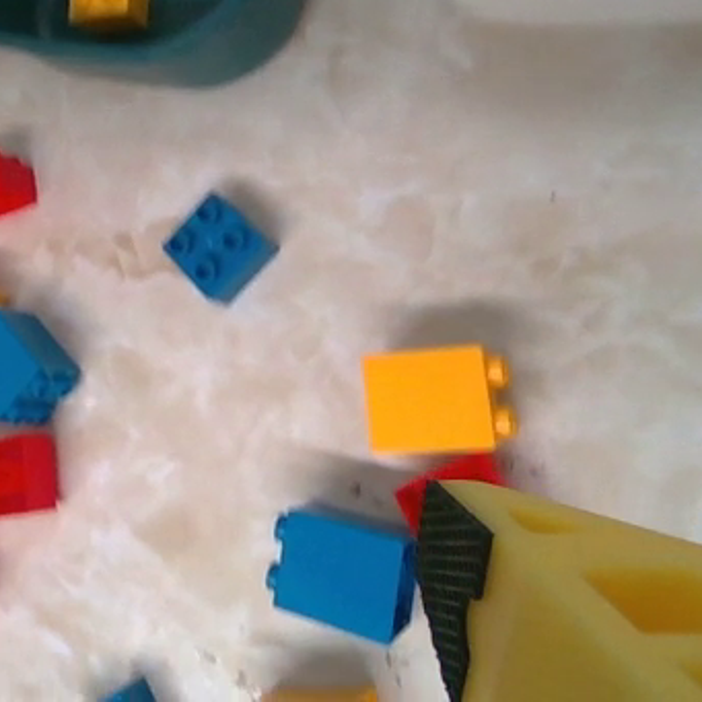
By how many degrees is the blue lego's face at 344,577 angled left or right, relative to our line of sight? left by 16°
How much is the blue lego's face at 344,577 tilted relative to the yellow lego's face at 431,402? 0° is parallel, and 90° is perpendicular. 0°
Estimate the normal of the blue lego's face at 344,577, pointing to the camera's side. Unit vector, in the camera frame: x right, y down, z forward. (-0.26, -0.09, -0.96)
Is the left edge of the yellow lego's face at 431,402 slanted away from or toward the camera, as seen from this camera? away from the camera
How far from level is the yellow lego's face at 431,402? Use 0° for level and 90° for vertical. 1°
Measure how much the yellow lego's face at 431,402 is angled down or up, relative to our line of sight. up by 2°
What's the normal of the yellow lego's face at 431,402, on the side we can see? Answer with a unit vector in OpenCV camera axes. (-0.26, -0.09, -0.96)
